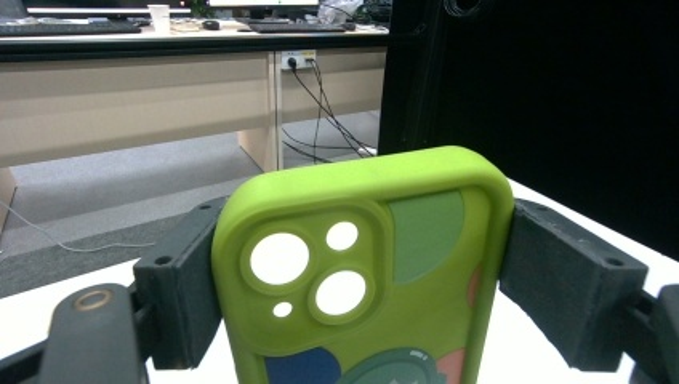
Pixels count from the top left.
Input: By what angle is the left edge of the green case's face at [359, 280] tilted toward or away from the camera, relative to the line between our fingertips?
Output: 12° toward the camera
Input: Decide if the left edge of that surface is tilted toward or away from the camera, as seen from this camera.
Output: Toward the camera
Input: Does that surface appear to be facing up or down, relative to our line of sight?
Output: Down
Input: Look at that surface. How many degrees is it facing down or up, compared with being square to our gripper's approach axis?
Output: 1° down
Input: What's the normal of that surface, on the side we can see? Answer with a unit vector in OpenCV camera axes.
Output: x=0.21, y=0.33, z=-0.92
